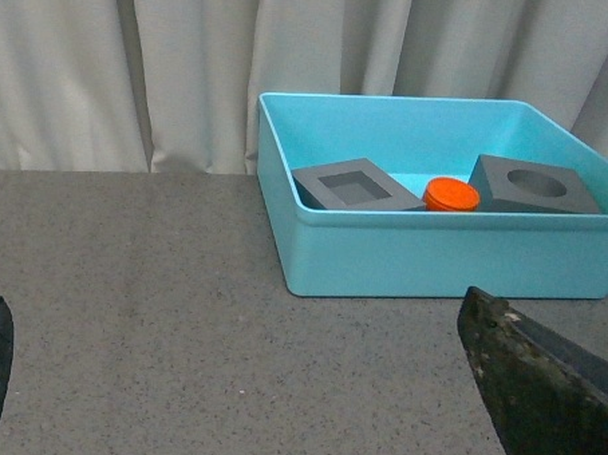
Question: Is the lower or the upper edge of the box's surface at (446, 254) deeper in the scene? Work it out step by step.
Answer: Normal (right, down, forward): (0.19, 0.68, -0.71)
Result: Lower

